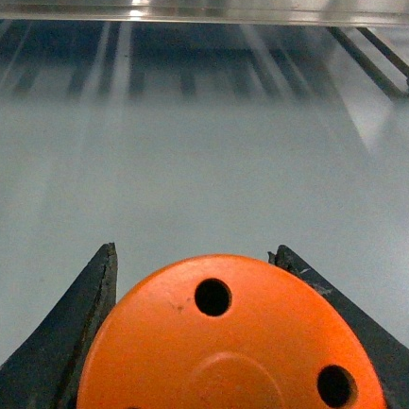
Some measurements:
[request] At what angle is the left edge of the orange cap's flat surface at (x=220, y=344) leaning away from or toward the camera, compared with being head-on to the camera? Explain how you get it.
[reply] Normal (right, down, forward): [0.08, -0.48, -0.87]
Result: 7 degrees toward the camera
